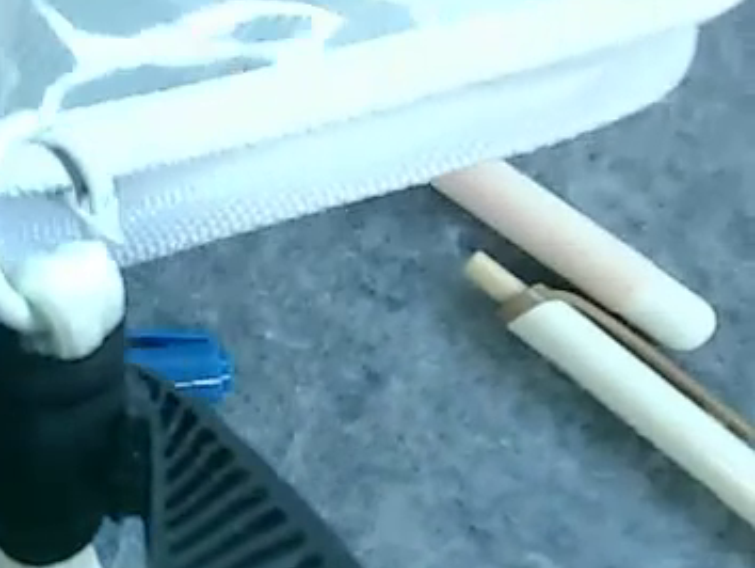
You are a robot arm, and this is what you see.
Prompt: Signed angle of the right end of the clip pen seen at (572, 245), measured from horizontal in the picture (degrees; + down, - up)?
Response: 34

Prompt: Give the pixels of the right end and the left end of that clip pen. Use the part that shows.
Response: (708, 338) and (450, 161)

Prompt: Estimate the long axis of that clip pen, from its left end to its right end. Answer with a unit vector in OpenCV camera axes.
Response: (0.80, 0.60, 0.05)

